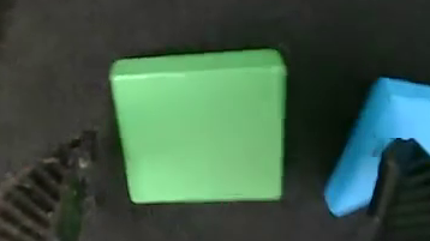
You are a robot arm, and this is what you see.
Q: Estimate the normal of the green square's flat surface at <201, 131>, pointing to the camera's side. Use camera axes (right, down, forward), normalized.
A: (0.04, 0.51, -0.86)
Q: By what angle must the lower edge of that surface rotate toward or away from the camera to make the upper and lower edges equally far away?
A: Turn it toward the camera by 32°.
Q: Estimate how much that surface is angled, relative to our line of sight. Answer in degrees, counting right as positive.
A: 1
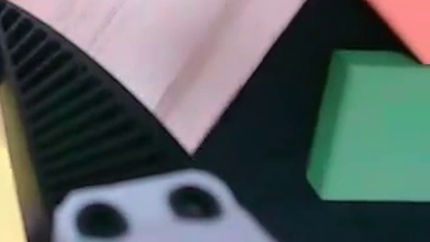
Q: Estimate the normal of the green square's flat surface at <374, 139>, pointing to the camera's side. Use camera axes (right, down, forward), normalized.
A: (0.19, 0.59, -0.78)
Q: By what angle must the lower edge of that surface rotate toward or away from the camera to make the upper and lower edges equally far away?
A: Turn it toward the camera by 40°.
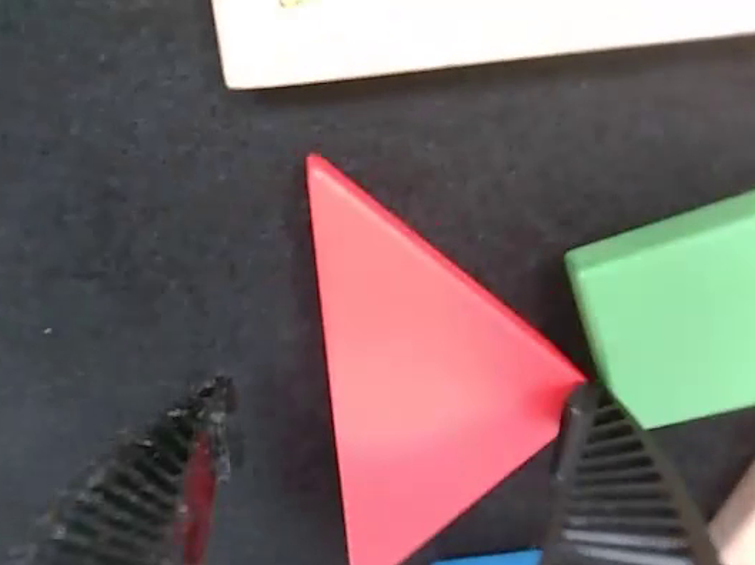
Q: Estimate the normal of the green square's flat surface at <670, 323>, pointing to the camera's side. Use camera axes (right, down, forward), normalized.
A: (-0.08, 0.37, -0.93)
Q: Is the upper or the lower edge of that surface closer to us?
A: Upper.
